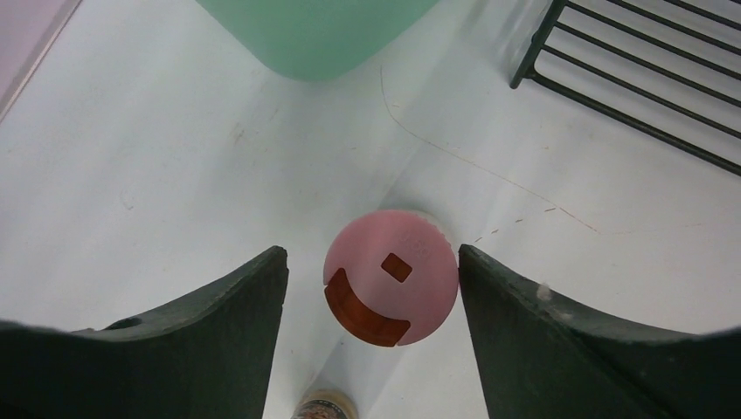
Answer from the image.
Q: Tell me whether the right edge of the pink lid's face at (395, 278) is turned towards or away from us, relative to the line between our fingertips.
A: towards us
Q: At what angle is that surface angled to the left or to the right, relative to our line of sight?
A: 6° to the left
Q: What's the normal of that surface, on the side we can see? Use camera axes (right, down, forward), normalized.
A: x=-0.16, y=-0.09, z=-0.98
